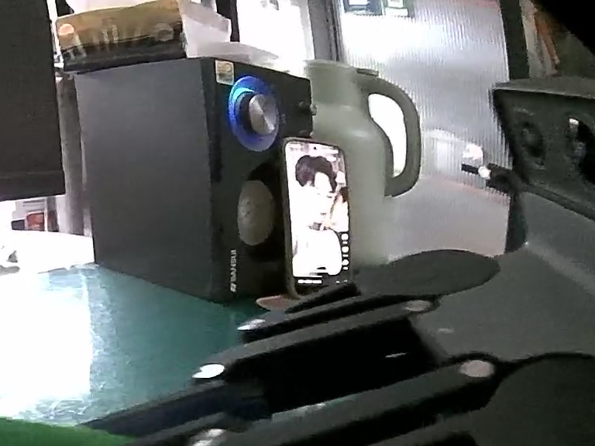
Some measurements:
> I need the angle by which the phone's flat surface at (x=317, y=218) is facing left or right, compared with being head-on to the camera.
Right by 38°.
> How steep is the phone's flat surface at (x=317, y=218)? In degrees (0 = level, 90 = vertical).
82°.
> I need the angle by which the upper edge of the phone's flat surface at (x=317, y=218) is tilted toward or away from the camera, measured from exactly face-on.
Toward by 2°.
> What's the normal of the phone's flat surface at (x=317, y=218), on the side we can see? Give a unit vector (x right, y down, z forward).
x=0.59, y=0.03, z=-0.80
